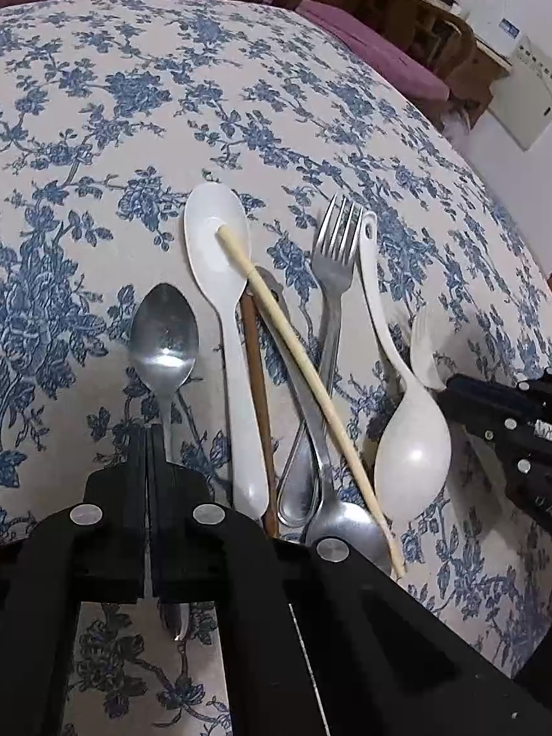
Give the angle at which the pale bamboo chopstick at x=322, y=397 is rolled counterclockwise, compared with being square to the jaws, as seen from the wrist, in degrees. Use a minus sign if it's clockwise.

30

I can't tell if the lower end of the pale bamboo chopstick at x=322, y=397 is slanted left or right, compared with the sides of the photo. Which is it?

right

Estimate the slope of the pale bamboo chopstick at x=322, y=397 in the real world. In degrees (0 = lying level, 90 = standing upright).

4°

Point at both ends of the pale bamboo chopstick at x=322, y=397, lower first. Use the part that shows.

x=401, y=576 and x=220, y=226

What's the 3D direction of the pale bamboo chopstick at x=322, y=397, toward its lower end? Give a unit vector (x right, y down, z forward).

(0.49, 0.87, -0.04)

